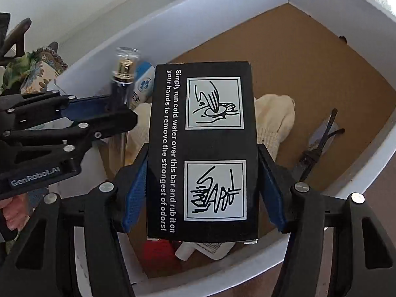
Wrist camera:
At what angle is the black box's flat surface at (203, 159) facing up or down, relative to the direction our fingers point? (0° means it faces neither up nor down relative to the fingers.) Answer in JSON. {"direction": "up", "degrees": 37}
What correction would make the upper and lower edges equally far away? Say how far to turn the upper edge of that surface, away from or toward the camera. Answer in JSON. {"turn": "toward", "degrees": 4}
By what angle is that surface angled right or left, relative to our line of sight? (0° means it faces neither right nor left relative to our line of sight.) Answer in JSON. {"direction": "left", "degrees": 2}
